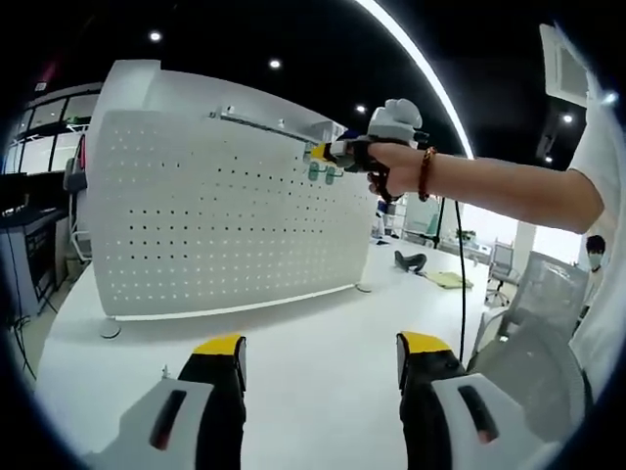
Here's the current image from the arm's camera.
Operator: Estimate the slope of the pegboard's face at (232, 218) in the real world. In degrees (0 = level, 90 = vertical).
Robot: 90 deg
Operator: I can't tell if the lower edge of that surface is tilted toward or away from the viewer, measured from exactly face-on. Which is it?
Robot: Away
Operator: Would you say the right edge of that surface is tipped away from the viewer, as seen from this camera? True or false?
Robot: True
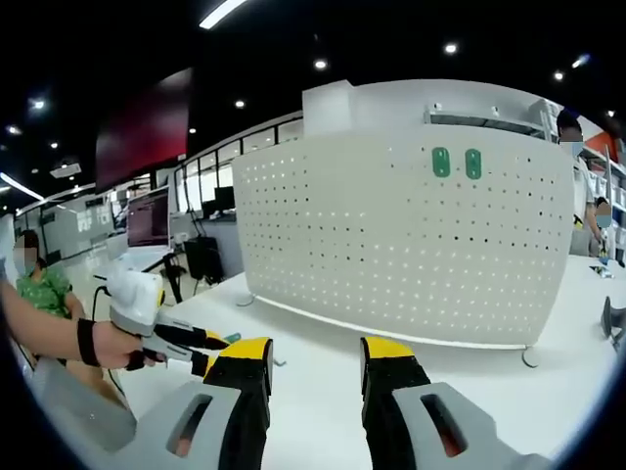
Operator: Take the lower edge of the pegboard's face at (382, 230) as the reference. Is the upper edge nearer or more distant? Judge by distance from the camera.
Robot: Nearer
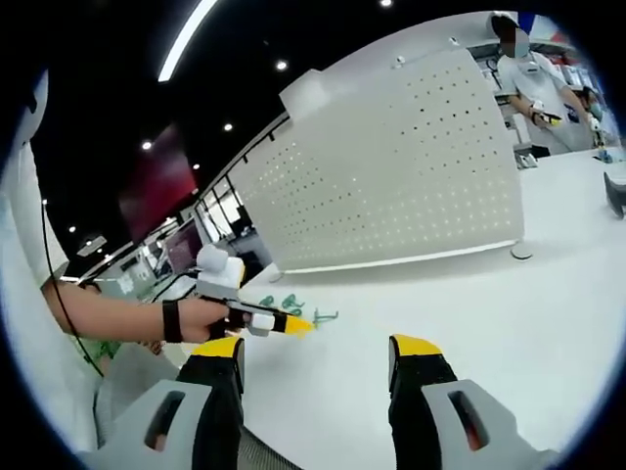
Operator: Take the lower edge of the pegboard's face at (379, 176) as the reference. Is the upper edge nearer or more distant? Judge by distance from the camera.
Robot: Nearer
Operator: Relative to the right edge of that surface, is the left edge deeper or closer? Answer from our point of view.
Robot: Deeper
